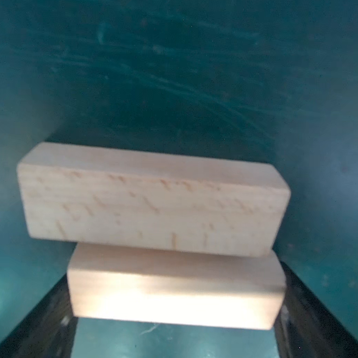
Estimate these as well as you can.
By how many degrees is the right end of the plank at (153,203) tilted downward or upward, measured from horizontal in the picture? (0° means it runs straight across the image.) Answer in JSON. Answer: {"direction": "down", "degrees": 7}
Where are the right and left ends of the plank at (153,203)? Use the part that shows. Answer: (290,219) and (13,186)
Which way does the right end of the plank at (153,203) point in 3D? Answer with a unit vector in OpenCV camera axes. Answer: [0.99, 0.11, 0.10]
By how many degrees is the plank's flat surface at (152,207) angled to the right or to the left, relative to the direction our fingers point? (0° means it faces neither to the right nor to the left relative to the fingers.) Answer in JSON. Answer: {"direction": "left", "degrees": 1}
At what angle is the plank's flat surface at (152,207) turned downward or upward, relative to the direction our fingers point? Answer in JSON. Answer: {"direction": "up", "degrees": 6}
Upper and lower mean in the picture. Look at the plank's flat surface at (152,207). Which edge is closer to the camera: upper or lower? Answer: the upper edge
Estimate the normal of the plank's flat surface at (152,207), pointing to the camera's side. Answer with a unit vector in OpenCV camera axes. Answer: [0.05, 0.47, -0.88]
